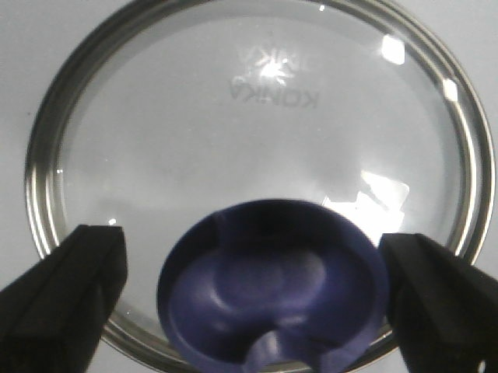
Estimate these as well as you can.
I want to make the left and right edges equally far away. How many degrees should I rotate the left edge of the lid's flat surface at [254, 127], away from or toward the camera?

turn it 2° away from the camera

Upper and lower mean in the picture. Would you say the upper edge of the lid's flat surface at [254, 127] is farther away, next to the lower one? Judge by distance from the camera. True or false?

false

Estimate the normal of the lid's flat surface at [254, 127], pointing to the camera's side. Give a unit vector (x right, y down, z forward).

(0.02, 0.37, -0.93)

